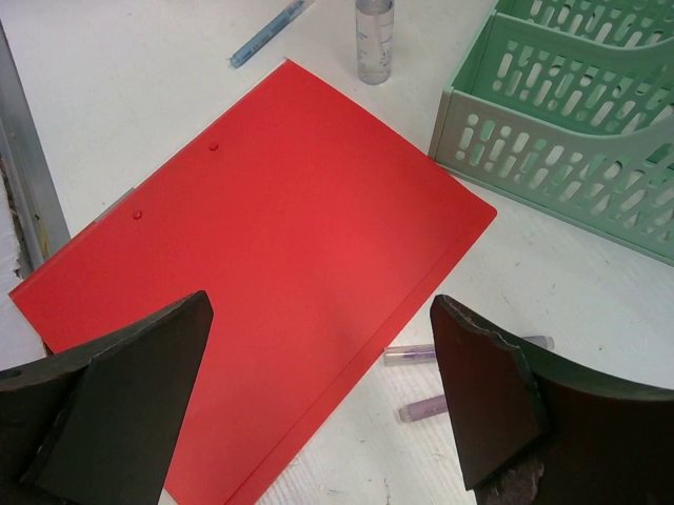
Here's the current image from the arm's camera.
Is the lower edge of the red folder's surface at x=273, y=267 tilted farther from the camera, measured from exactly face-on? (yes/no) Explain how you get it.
Normal (right, down, forward): x=-0.02, y=-0.34, z=-0.94
Result: no

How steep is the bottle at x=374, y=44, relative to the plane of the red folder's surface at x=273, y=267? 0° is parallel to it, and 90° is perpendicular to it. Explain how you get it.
Ends: lower x=373, y=84; upper x=375, y=0
Axis, upper to lower (right, down, forward): x=0.07, y=0.39, z=0.92
Other normal: x=-0.02, y=-0.34, z=-0.94
Result: 86 deg

